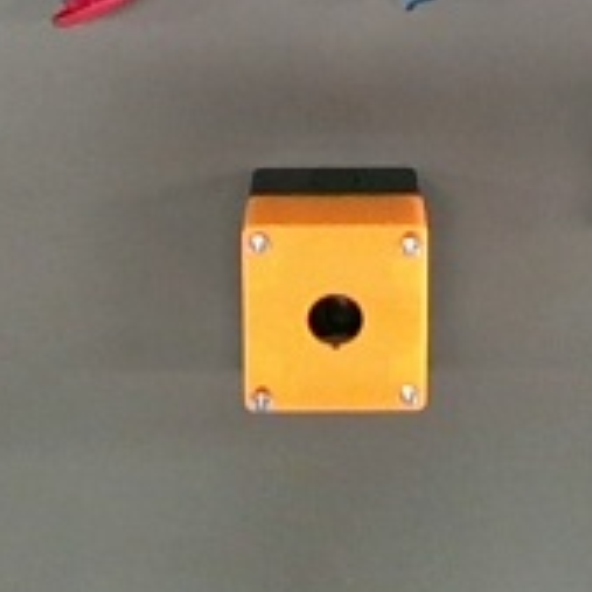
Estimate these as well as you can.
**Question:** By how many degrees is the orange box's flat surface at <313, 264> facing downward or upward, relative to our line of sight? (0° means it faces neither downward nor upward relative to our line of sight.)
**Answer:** Down by 25 deg.

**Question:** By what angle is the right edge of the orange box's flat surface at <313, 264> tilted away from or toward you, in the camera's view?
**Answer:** Toward by 1 deg.

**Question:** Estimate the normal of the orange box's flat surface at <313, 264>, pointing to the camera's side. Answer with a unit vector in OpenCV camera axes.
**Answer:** (-0.03, 0.44, -0.90)

